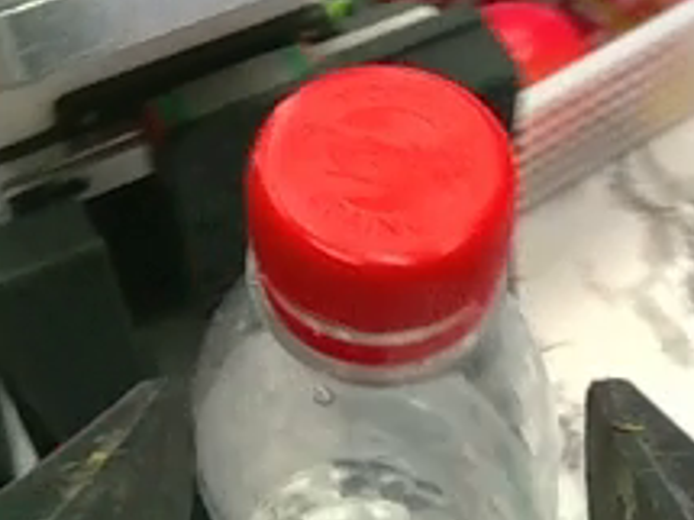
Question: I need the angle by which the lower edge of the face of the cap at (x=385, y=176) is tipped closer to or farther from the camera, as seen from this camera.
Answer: 38 degrees closer

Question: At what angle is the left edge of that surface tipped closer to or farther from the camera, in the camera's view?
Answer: 2 degrees closer

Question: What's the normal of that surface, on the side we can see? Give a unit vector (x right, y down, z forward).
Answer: [0.00, -0.57, -0.82]

